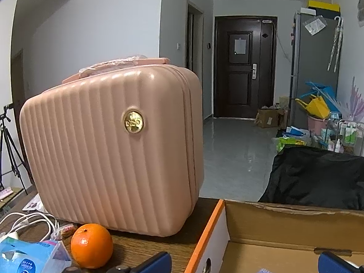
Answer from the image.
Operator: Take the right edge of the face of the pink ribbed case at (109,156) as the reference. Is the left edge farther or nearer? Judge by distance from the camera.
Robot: Farther
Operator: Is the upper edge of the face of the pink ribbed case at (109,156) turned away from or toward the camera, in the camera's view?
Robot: Toward the camera
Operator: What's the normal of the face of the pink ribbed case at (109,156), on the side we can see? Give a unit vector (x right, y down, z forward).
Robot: [-0.31, 0.28, -0.91]
